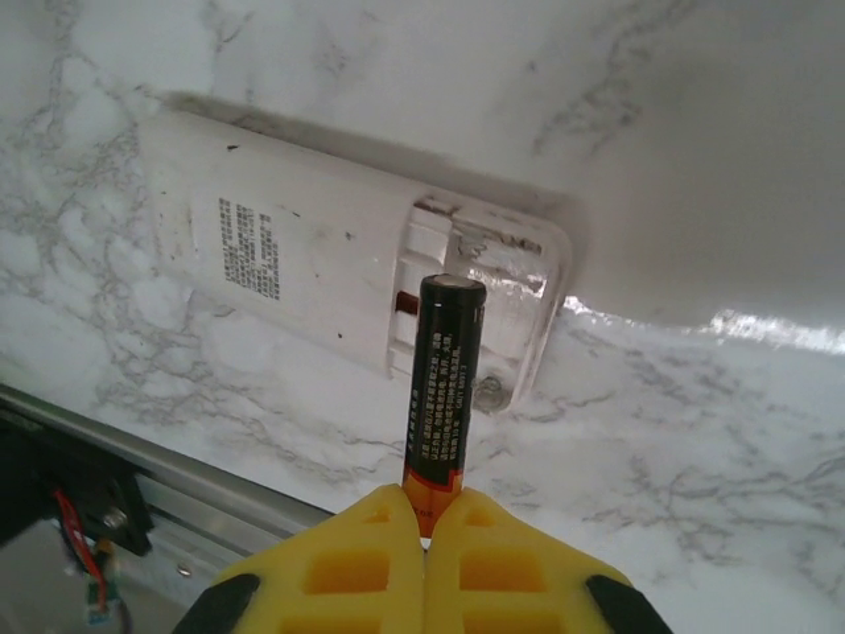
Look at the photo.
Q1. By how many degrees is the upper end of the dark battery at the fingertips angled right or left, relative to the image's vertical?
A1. 7° right.

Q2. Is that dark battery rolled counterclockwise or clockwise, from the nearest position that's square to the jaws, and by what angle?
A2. 6° clockwise.

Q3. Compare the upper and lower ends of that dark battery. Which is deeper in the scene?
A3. Lower.

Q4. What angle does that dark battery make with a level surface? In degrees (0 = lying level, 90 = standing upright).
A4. 14°.

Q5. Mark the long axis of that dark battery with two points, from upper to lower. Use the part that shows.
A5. (455, 274) and (423, 536)

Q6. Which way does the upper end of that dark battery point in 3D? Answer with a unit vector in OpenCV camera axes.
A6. (0.10, -0.96, -0.25)

